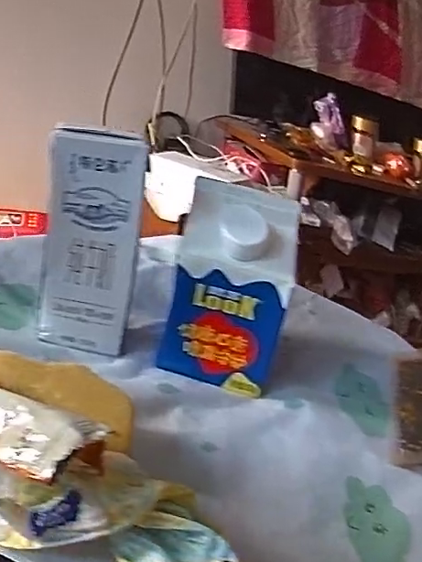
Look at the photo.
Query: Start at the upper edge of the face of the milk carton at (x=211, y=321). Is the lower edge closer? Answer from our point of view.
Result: No
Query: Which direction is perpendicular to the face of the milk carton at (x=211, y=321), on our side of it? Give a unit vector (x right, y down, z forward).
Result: [-0.02, 0.34, -0.94]
